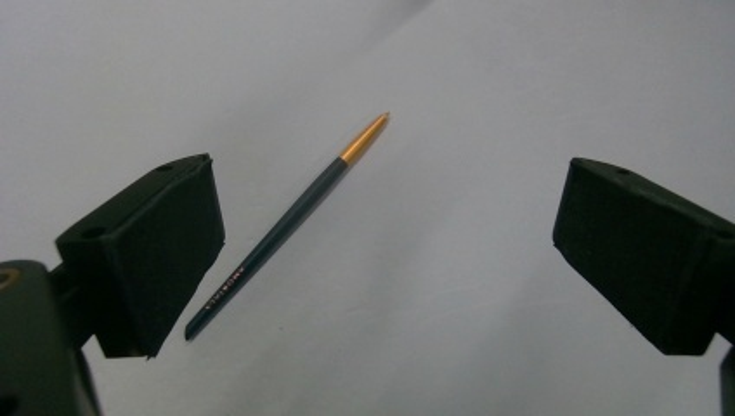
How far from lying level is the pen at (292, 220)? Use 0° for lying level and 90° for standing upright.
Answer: 1 deg.
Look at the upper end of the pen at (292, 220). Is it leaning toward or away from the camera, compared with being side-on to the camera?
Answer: Away.
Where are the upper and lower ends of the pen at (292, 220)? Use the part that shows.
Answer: (388, 114) and (185, 338)
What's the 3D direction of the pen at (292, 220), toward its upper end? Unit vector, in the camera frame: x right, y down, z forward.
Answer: x=0.62, y=-0.73, z=0.29
